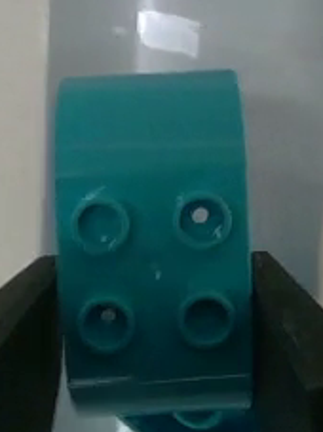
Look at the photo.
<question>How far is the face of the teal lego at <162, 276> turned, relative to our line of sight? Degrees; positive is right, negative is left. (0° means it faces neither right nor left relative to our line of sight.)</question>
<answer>-1</answer>
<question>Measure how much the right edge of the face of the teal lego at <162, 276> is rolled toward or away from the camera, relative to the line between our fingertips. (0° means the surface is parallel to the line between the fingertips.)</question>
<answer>away by 1 deg</answer>
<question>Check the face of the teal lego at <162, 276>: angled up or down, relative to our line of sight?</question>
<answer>down</answer>
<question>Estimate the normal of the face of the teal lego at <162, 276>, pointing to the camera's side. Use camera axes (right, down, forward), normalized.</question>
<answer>x=-0.02, y=0.11, z=-0.99</answer>
